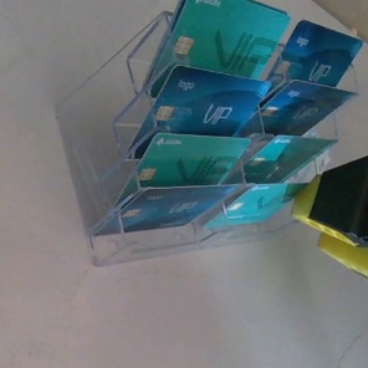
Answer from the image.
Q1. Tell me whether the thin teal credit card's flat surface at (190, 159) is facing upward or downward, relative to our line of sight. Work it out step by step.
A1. Normal (right, down, forward): (0.49, 0.70, -0.52)
Result: down

